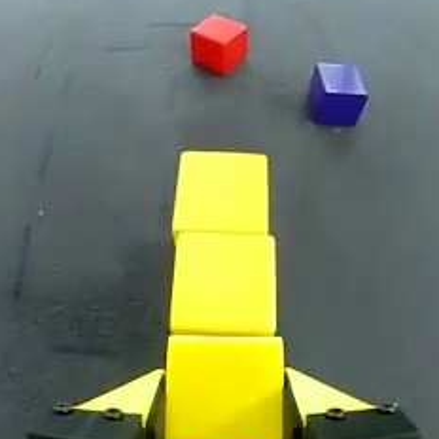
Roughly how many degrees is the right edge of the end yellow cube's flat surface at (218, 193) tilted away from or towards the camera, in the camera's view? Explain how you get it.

Normal (right, down, forward): x=0.01, y=-0.45, z=-0.89
Result: 0 degrees

